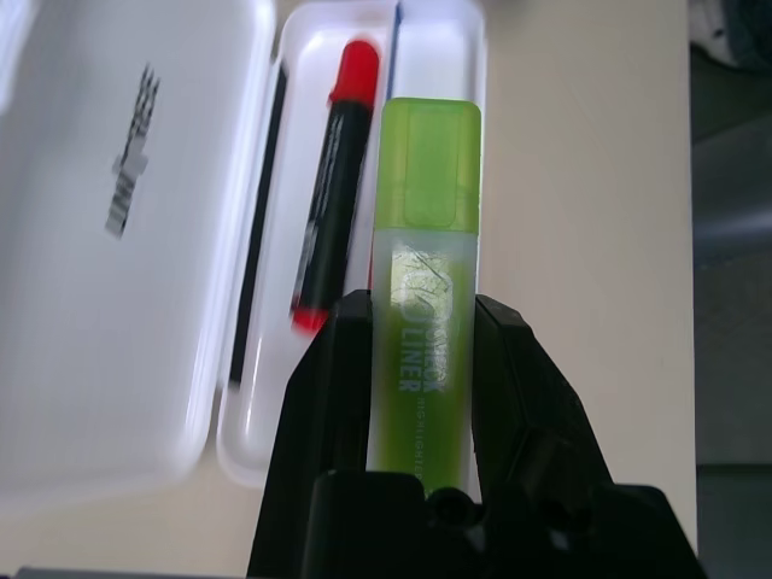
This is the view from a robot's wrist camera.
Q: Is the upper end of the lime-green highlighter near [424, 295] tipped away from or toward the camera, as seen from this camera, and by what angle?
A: 4 deg away.
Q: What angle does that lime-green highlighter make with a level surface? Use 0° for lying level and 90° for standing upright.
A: 9 deg.
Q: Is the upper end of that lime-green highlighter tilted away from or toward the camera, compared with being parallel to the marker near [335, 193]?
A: Toward.
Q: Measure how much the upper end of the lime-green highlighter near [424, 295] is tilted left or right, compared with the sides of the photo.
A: 2 deg right.
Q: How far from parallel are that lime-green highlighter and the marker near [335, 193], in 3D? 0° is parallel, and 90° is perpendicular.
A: 11 deg.
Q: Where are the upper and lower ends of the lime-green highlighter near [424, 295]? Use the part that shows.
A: [430, 98] and [417, 493]
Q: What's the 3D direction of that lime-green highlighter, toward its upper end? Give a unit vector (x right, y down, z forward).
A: x=0.04, y=-1.00, z=0.08
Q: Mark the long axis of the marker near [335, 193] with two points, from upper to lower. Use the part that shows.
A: [362, 40] and [311, 332]
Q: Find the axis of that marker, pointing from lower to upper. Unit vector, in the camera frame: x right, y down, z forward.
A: x=0.13, y=-0.96, z=0.23
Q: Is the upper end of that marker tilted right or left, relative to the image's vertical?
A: Right.
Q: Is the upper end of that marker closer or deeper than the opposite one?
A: Deeper.
